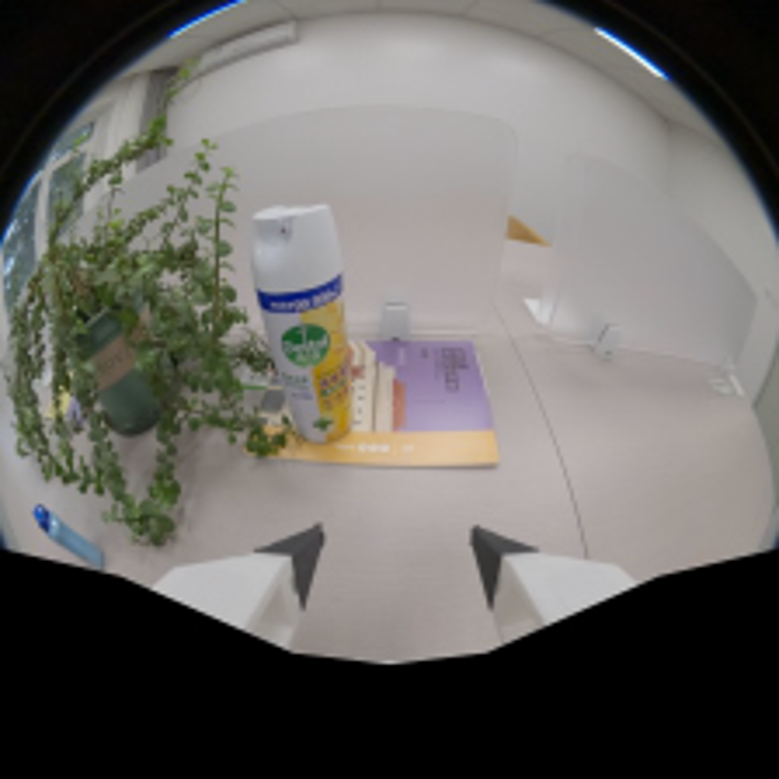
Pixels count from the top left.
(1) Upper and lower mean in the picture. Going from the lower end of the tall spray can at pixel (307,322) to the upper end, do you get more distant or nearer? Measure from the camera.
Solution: nearer
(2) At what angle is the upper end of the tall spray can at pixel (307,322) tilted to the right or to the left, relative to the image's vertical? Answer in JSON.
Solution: {"direction": "left", "degrees": 9}
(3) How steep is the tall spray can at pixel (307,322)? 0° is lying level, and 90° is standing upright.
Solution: 87°
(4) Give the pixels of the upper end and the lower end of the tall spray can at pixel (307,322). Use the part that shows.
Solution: (292,205) and (329,440)
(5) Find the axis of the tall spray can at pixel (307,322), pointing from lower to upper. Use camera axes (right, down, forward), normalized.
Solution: [0.01, -0.74, -0.68]
